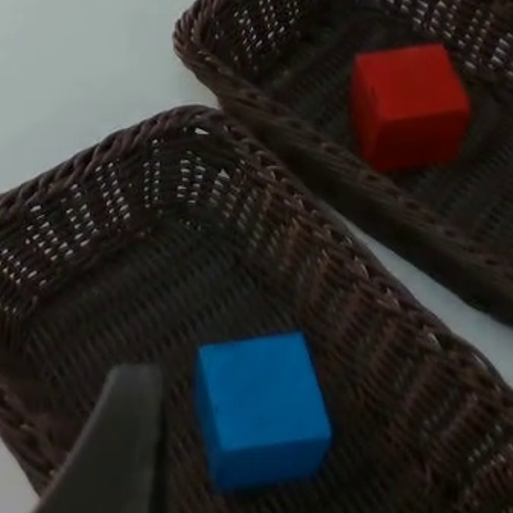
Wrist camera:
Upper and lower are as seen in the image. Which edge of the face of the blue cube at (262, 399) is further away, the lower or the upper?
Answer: upper
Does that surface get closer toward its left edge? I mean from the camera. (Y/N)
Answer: Y
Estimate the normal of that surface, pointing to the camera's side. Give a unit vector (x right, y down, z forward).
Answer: [0.13, -0.51, -0.85]
